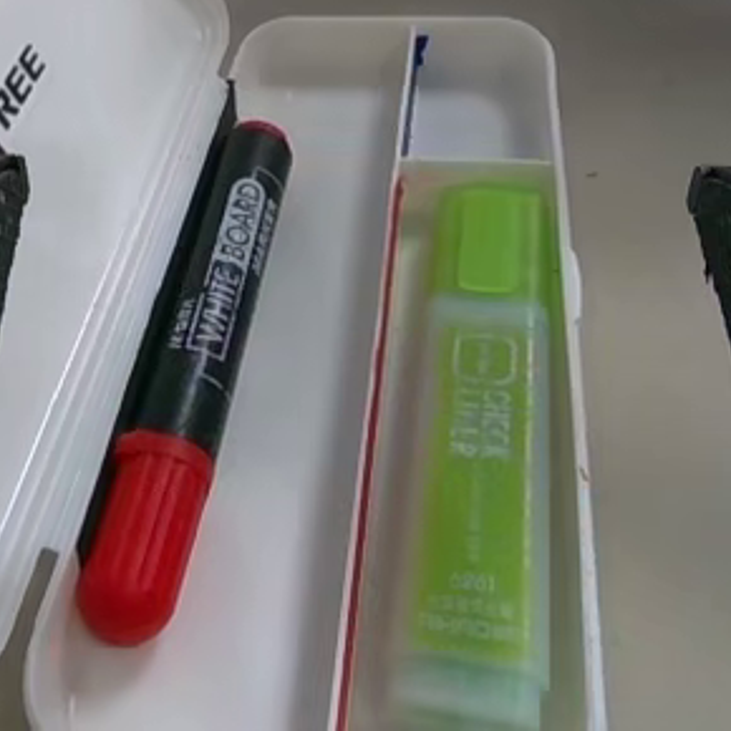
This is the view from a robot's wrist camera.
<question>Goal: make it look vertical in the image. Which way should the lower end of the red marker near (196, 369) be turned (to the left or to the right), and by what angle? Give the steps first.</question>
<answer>Ends: lower (111, 642); upper (271, 125)
Result: turn it to the right by 17°</answer>
